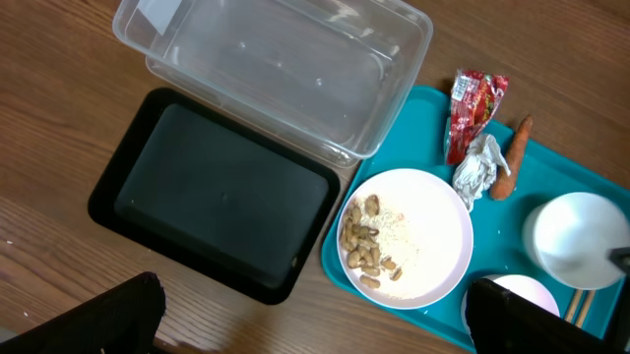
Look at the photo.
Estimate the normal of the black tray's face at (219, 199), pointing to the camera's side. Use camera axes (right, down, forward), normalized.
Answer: x=0.07, y=-0.06, z=-1.00
